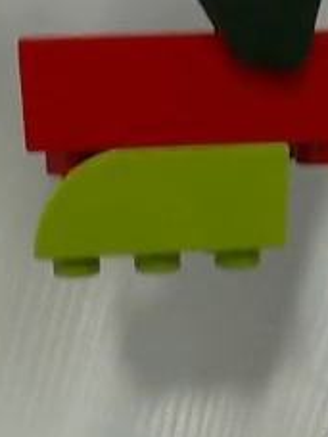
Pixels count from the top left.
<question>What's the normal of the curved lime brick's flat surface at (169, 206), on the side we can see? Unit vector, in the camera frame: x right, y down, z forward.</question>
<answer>[0.01, 0.16, -0.99]</answer>
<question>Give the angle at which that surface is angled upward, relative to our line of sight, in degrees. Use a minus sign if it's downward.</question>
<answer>-8</answer>
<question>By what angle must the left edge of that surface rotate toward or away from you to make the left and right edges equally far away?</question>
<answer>Turn it away from me by 1 deg.</answer>
